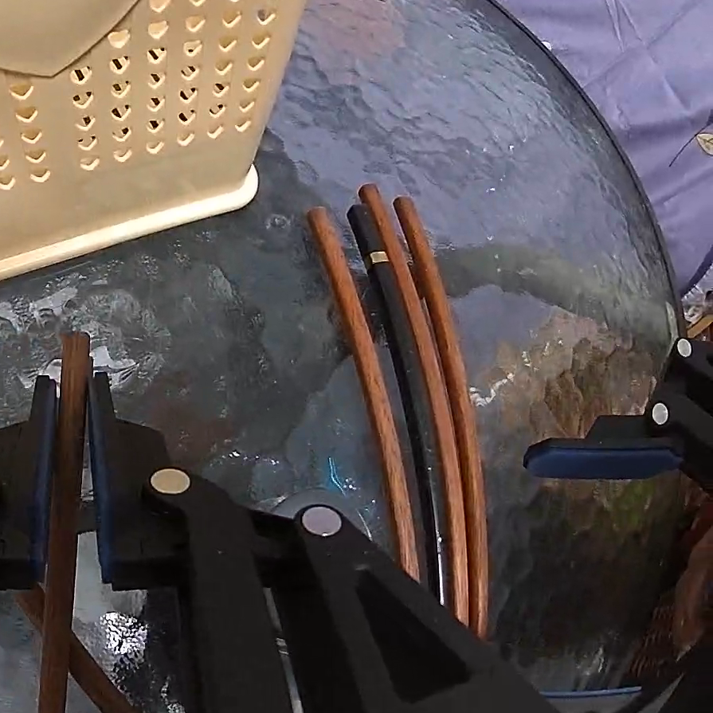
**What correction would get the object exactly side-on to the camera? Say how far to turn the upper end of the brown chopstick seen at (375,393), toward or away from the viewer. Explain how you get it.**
Ends: upper (313,208); lower (410,583)
Axis, lower to upper (right, down, forward): [-0.31, -0.93, 0.21]
Result: Turn it 9 degrees toward the viewer.

